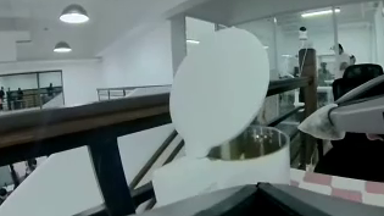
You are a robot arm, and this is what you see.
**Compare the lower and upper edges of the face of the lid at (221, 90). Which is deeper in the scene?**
The upper edge

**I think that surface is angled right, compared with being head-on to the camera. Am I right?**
No

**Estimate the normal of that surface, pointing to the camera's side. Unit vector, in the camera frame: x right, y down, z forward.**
x=-0.71, y=-0.25, z=-0.66

